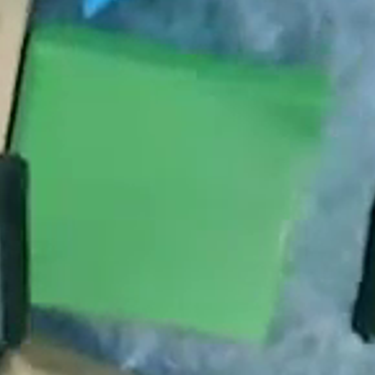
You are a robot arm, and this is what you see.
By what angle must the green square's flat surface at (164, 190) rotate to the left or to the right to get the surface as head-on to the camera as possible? Turn it to the left by 1°.
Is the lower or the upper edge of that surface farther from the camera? The lower edge.
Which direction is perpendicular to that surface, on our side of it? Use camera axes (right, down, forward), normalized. (0.03, 0.50, -0.87)
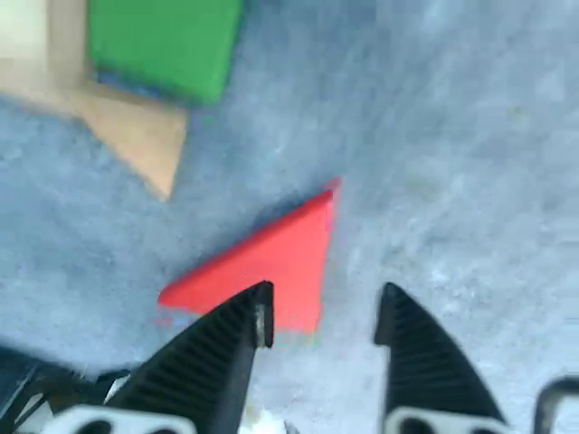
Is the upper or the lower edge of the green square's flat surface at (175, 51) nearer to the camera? The upper edge.
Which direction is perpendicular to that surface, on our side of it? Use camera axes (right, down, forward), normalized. (-0.13, 0.59, -0.80)
